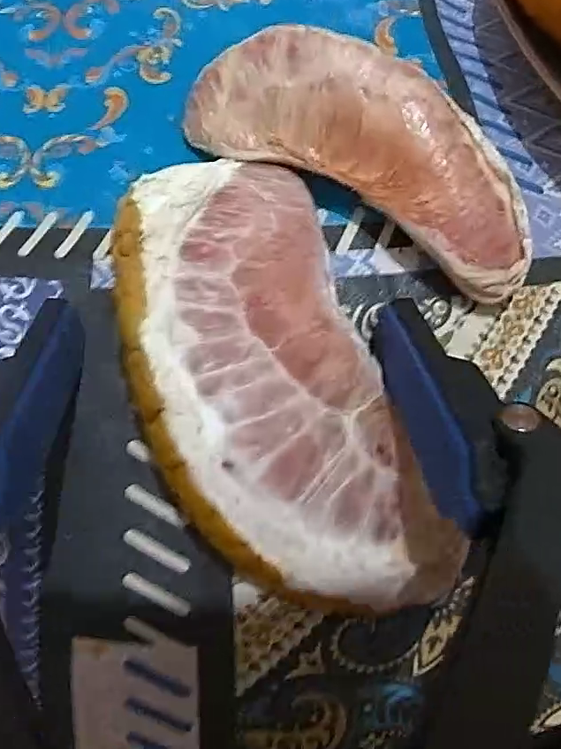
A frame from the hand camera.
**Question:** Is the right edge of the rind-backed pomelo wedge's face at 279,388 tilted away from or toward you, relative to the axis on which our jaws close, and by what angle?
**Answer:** 9° away

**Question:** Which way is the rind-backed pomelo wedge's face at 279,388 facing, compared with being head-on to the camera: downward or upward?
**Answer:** Up

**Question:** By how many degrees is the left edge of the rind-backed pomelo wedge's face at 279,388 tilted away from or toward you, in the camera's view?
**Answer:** 15° toward

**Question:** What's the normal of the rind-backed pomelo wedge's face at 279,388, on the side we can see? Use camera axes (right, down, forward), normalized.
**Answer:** (0.25, -0.34, -0.90)

